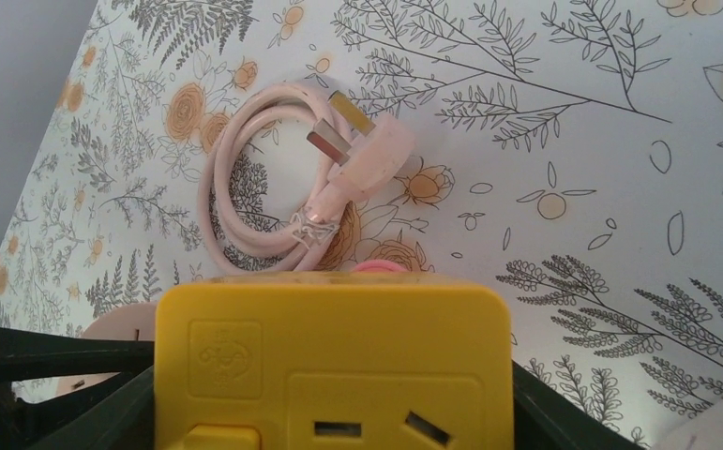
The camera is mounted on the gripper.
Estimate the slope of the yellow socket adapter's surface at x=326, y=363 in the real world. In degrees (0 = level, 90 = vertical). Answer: 27°.
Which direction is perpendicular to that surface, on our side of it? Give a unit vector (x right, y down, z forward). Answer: [-0.05, -0.02, -1.00]
